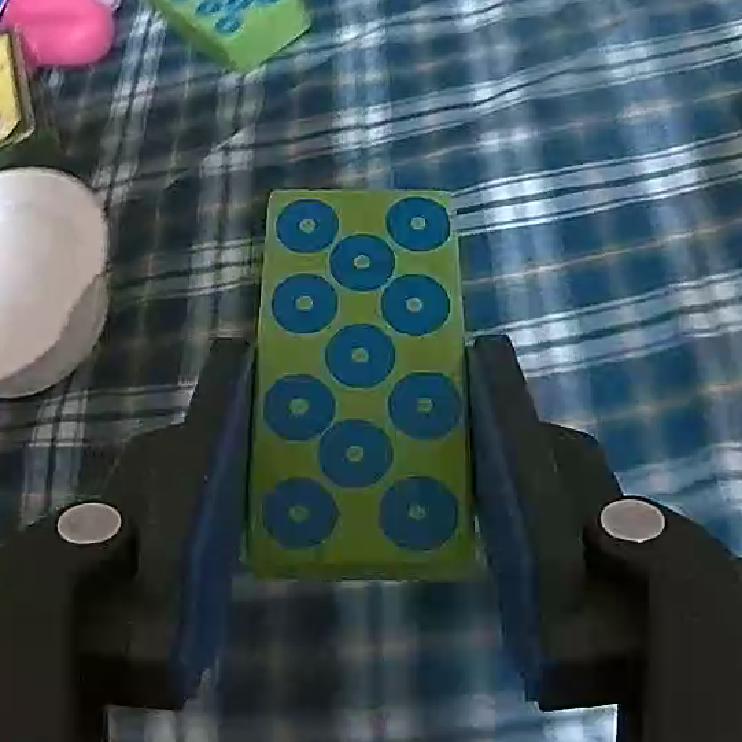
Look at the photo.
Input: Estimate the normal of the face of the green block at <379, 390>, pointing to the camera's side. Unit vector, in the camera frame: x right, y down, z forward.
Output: (-0.04, -0.36, -0.93)
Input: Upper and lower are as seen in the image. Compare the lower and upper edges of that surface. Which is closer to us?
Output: The lower edge.
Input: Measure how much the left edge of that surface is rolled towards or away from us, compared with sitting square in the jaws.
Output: Away from us by 3°.
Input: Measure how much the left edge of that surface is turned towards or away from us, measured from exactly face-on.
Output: Away from us by 2°.
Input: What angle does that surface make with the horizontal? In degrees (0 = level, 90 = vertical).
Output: 13°.
